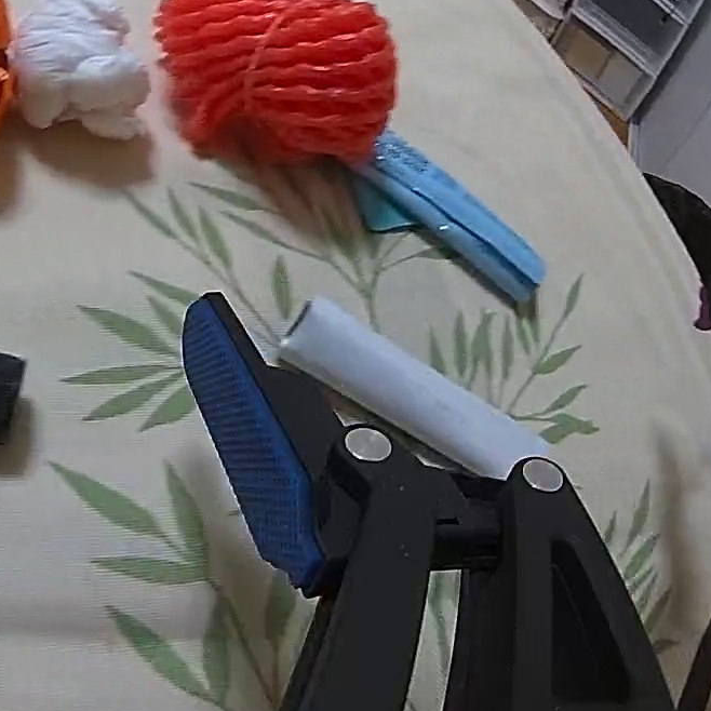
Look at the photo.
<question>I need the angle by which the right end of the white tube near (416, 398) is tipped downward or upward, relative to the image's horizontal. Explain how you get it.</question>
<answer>Ends: right (536, 470); left (292, 323)
Result: Down by 31°</answer>
